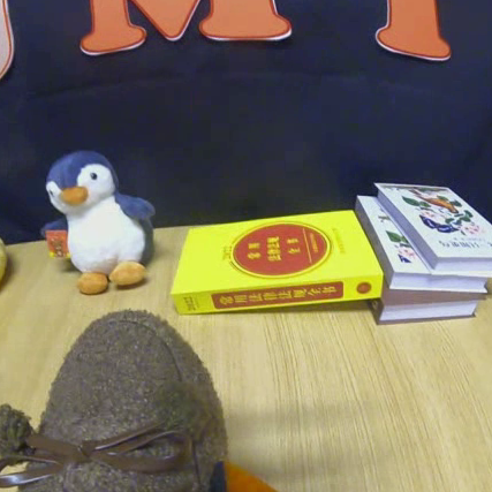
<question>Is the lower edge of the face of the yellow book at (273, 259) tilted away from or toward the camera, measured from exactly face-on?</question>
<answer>Toward the camera.</answer>
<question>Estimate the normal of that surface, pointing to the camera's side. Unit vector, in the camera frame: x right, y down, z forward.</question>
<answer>x=-0.16, y=-0.83, z=-0.54</answer>
